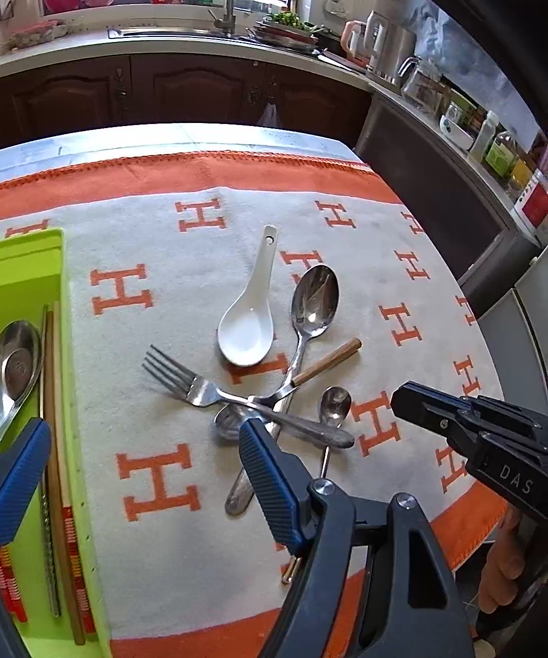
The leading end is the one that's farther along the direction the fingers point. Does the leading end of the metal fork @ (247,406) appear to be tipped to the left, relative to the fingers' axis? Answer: yes
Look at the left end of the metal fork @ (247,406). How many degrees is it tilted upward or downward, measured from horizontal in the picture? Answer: 20° up
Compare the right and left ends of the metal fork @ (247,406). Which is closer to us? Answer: left
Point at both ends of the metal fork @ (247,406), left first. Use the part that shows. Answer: (140,366) and (353,444)
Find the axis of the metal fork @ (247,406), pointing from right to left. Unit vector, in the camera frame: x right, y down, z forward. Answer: [-0.94, -0.33, -0.12]
